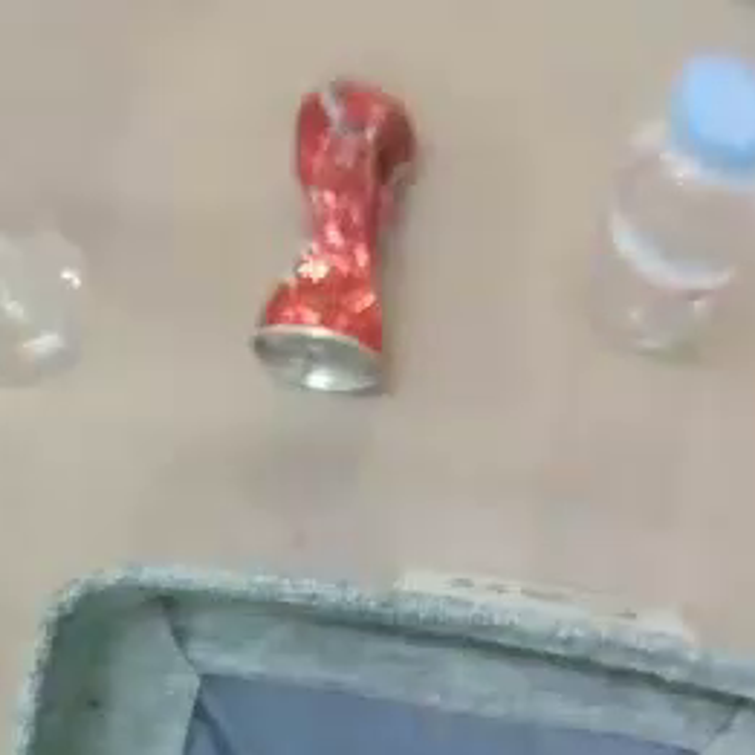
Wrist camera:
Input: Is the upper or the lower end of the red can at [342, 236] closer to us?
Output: lower
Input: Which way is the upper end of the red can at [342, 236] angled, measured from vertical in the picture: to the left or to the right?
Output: right
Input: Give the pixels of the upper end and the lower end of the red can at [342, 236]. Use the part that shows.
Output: [368, 84] and [314, 389]
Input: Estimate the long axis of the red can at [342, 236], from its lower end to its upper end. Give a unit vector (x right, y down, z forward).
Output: (0.18, -0.91, 0.37)
